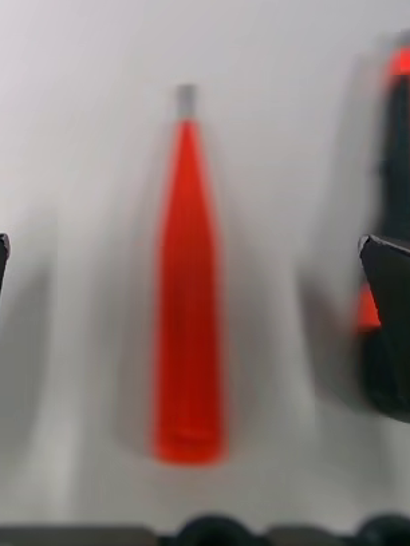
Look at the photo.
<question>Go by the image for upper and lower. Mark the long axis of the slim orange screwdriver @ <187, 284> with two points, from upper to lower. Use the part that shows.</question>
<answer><185, 117> and <188, 463></answer>
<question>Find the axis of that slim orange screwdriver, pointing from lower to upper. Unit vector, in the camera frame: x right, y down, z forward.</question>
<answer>x=-0.02, y=-0.91, z=0.42</answer>
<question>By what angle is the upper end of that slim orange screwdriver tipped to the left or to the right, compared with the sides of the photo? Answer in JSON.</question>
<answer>{"direction": "left", "degrees": 1}</answer>
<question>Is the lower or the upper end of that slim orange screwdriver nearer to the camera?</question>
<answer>the lower end</answer>
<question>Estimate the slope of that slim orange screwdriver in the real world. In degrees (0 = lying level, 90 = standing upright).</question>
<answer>1 deg</answer>
